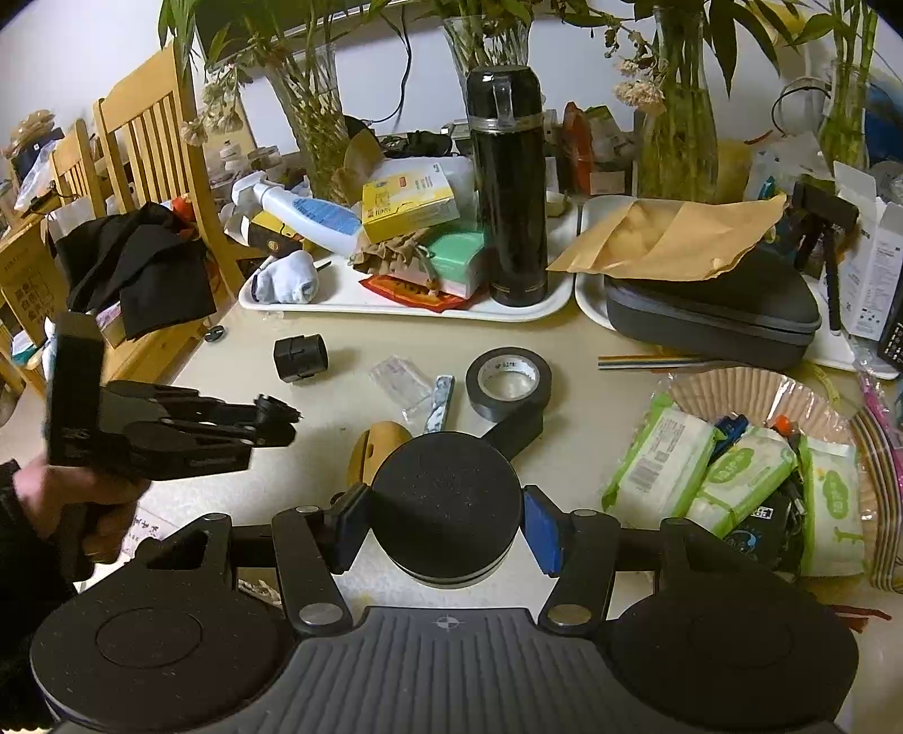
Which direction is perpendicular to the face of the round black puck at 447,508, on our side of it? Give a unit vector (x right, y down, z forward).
[-0.07, -0.59, -0.81]
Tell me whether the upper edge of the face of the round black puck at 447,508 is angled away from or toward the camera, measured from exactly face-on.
Away
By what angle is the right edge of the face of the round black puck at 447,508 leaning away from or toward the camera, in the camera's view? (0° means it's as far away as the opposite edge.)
Toward by 5 degrees
